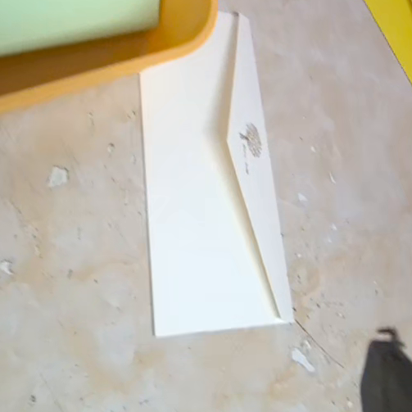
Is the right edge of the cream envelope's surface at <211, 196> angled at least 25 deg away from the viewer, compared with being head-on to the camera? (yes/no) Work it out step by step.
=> Normal (right, down, forward): x=0.58, y=-0.18, z=-0.80
Result: yes
